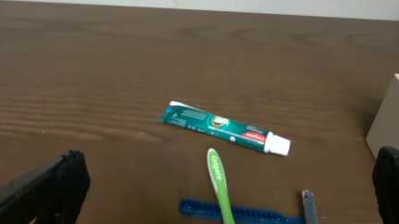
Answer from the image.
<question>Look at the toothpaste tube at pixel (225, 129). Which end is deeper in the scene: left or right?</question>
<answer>left</answer>
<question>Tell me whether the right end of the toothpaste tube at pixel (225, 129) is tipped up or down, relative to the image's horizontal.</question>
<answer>down</answer>
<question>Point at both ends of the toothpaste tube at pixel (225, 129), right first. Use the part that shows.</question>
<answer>(289, 148) and (164, 110)</answer>
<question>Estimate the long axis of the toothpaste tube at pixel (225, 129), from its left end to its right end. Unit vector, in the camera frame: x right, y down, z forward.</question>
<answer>[0.90, 0.27, -0.35]</answer>
